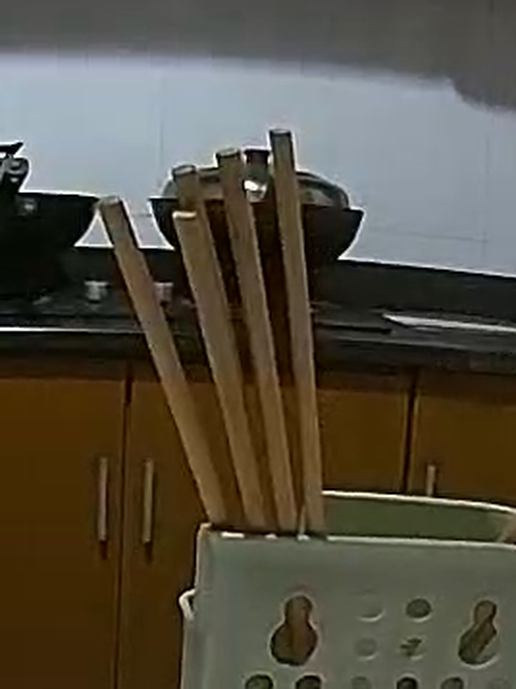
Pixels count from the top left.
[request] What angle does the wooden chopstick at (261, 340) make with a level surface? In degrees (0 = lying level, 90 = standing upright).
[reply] 65 degrees.
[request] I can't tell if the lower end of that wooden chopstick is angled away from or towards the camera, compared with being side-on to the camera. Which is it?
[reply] Away.
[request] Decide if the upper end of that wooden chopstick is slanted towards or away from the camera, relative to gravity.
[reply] Towards.
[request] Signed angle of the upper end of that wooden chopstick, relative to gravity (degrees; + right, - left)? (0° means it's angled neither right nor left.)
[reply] -12
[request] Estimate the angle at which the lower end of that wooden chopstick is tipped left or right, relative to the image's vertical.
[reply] 9 degrees right.
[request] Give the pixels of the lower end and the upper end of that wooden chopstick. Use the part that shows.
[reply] (289, 531) and (227, 150)
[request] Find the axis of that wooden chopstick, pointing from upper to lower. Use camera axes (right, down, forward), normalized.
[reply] x=0.13, y=0.89, z=0.44
